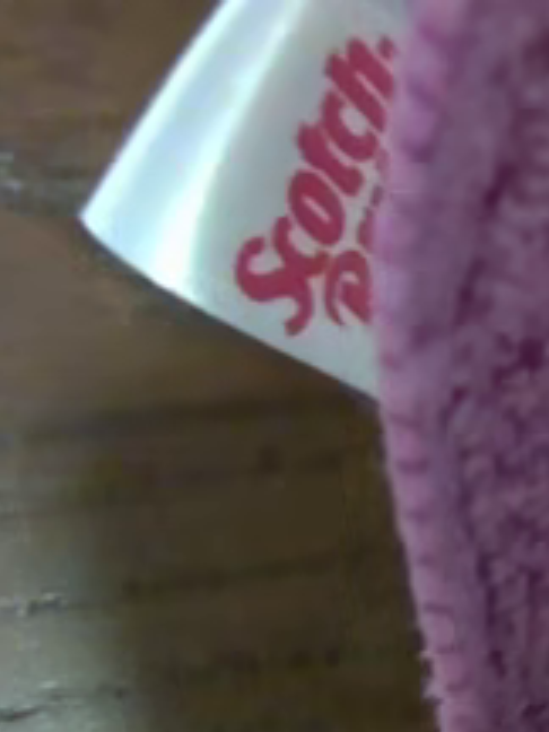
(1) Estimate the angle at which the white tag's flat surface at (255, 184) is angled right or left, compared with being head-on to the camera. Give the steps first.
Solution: Normal (right, down, forward): x=-0.27, y=0.06, z=-0.96
Result: 16° left
